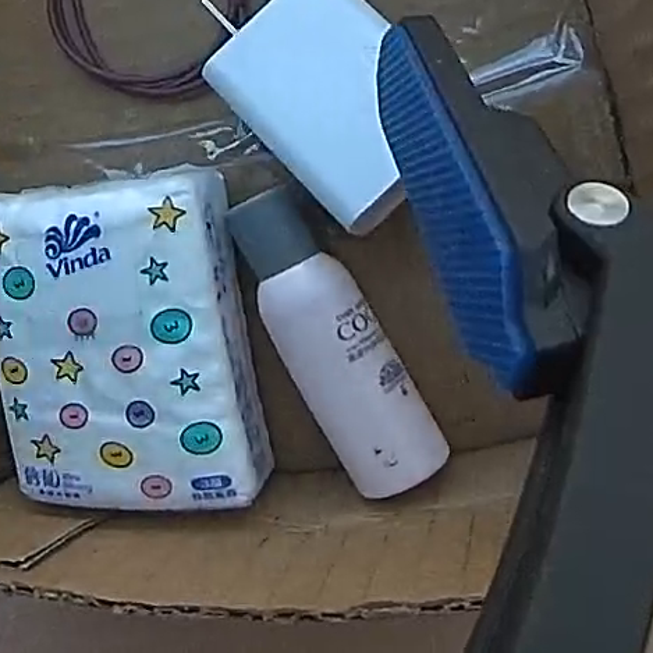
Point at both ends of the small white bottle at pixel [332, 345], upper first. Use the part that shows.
[252, 197] and [413, 488]

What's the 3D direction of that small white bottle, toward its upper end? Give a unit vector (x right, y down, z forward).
x=-0.47, y=-0.88, z=-0.07

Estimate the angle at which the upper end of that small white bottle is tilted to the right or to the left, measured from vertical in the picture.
29° left

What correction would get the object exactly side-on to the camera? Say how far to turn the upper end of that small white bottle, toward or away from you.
turn it 5° away from me

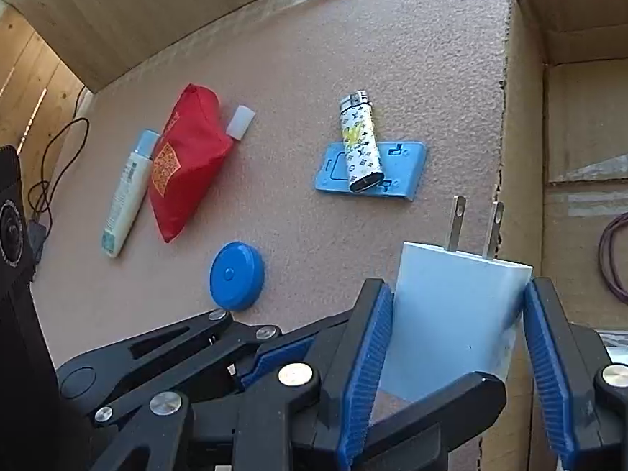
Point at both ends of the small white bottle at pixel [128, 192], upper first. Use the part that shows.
[152, 130] and [109, 256]

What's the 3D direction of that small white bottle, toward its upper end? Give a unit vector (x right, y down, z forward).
x=0.33, y=-0.94, z=0.01

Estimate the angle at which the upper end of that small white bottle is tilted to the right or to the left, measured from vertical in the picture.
19° right

